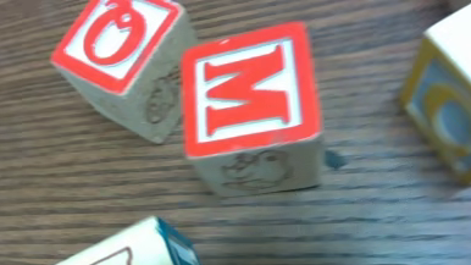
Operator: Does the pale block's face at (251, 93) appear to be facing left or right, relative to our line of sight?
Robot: Left
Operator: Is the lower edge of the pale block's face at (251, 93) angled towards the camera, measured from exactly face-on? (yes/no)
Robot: Yes
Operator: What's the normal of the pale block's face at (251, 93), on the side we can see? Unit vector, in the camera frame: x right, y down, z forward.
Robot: [-0.20, -0.44, -0.87]
